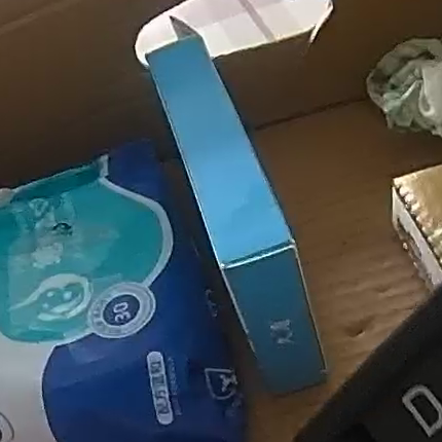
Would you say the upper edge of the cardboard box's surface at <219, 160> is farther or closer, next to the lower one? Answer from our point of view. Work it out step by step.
Normal (right, down, forward): (-0.19, -0.68, -0.71)
Result: Farther
